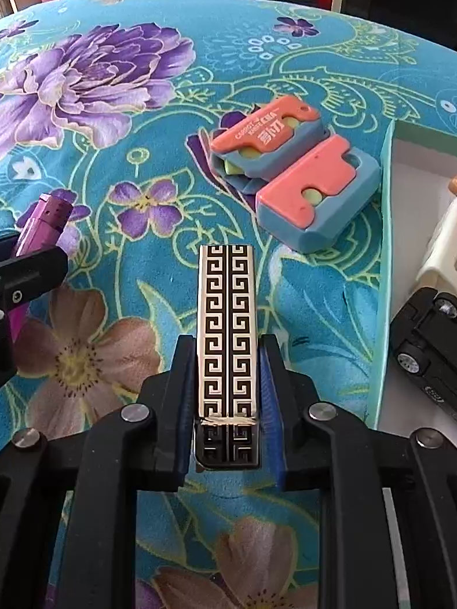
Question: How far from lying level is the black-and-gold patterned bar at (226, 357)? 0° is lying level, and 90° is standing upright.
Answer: 0°.

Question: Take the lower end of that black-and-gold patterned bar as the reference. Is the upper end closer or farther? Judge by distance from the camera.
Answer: Farther.

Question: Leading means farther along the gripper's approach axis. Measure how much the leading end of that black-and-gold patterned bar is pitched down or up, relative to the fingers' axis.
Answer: 45° up.

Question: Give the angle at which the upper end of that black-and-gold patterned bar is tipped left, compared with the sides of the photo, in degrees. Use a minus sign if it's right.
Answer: 2

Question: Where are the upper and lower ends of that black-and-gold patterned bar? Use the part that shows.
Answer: (223, 244) and (229, 470)

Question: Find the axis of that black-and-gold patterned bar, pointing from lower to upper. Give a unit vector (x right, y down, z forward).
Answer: [-0.03, -0.92, 0.38]

